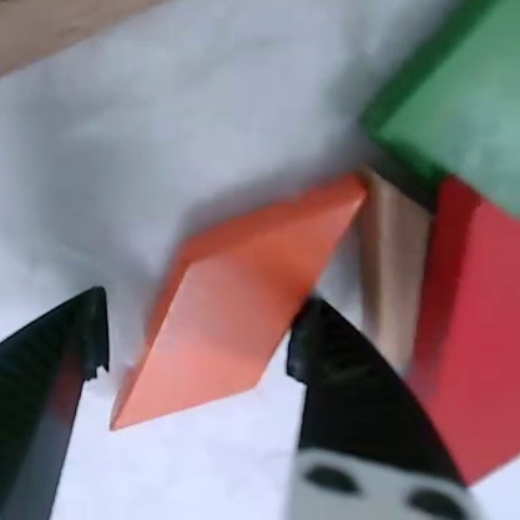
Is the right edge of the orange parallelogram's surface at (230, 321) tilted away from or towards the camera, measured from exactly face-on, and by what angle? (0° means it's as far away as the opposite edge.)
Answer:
away by 11°
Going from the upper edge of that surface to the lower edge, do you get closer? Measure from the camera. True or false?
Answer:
false
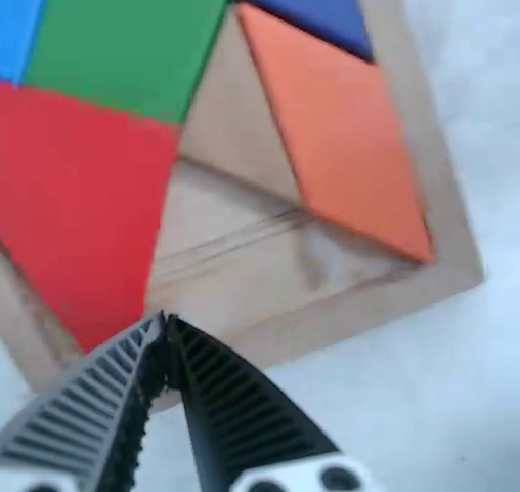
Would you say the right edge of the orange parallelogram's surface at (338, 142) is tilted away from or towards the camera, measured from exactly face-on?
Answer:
away
